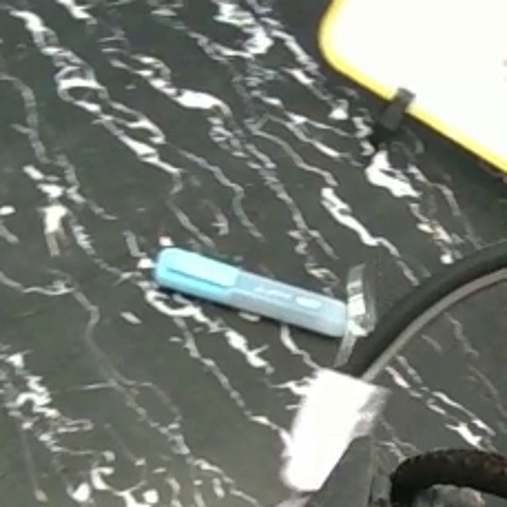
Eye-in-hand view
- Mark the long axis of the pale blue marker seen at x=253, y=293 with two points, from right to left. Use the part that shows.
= x=348, y=323 and x=155, y=262
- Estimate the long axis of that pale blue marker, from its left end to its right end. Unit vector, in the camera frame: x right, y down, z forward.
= (0.94, 0.30, 0.14)
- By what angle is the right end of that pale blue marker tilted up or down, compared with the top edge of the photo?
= 17 degrees down
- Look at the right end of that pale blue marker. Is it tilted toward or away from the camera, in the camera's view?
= away from the camera
